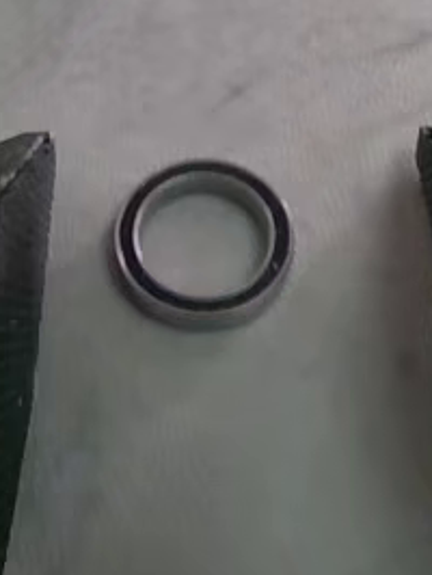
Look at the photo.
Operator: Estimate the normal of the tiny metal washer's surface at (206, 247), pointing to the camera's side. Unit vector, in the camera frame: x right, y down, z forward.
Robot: [0.03, -0.42, -0.91]
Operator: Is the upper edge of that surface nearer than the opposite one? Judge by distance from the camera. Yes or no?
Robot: No.
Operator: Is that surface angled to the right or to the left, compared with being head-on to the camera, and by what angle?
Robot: 1° to the right.
